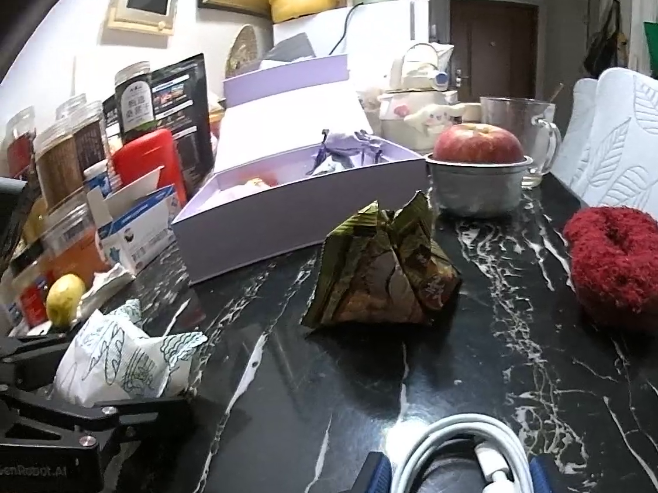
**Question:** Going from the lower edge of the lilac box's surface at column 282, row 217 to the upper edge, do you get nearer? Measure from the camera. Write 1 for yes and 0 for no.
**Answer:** 1

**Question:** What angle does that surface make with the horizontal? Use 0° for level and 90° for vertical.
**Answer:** 88°

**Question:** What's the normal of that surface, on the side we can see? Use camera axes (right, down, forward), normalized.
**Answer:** (0.11, 0.34, -0.93)

